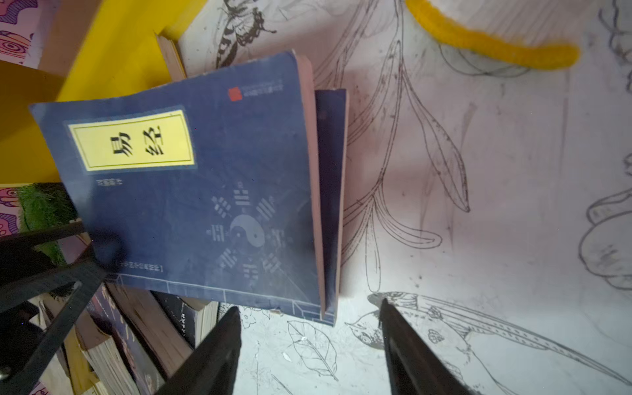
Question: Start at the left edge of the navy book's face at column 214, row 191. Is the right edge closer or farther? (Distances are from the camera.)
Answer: Closer

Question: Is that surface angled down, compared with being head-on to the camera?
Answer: Yes

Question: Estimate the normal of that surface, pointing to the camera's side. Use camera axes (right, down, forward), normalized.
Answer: (-0.28, 0.24, -0.93)

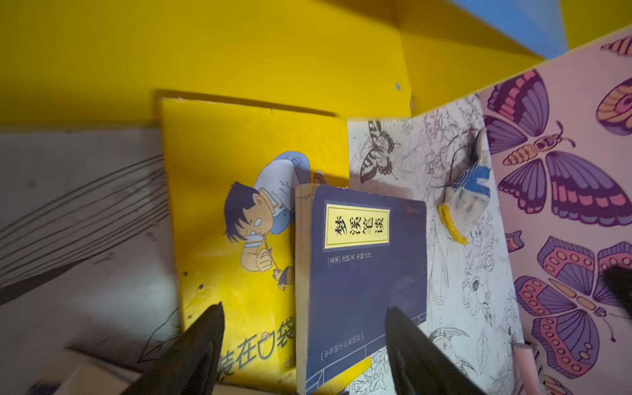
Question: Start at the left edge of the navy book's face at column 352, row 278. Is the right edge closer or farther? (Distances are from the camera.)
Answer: Farther

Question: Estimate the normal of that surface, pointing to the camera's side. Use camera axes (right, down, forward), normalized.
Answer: (0.68, -0.06, -0.73)

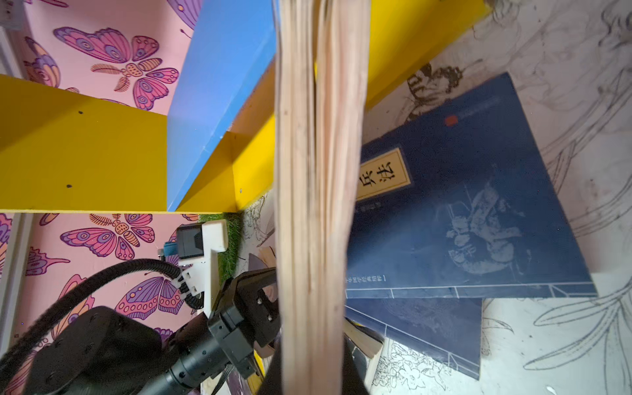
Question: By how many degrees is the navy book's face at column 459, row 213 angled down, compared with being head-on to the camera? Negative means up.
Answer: 6

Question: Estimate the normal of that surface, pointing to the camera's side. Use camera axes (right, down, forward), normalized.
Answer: (-0.59, 0.05, -0.80)

